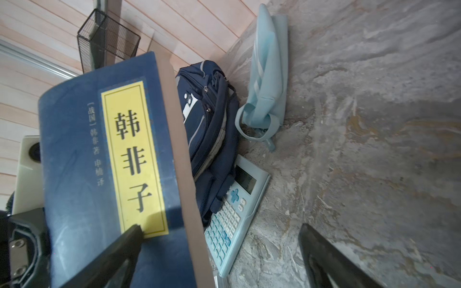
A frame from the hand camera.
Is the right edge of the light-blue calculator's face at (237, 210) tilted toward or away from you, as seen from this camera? Toward me
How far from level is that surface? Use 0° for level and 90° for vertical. 1°
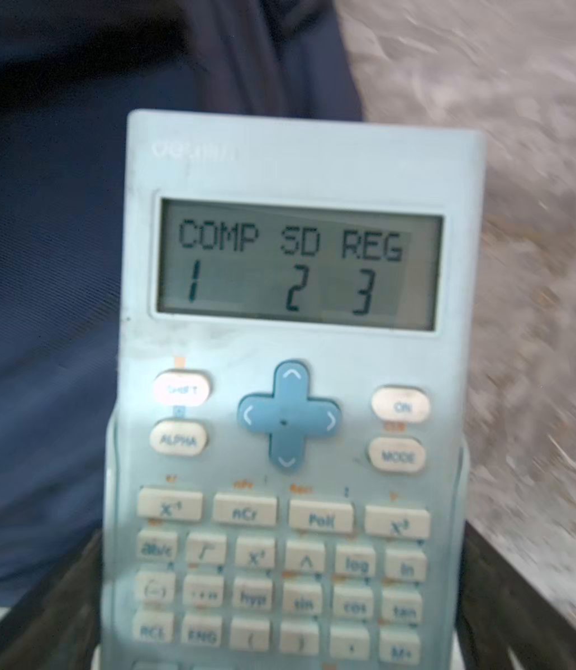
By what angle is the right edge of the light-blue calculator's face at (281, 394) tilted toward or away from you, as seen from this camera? 0°
